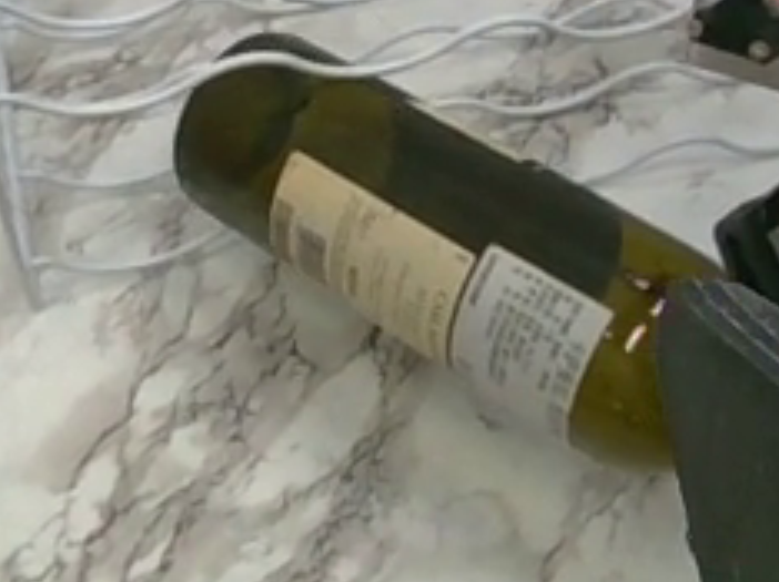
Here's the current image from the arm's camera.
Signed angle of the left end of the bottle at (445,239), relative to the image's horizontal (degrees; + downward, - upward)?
-30
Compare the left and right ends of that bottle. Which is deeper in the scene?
the left end
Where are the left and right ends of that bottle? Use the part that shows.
(191,91) and (710,392)
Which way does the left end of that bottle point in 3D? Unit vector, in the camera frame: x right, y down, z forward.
x=-0.78, y=-0.48, z=0.41
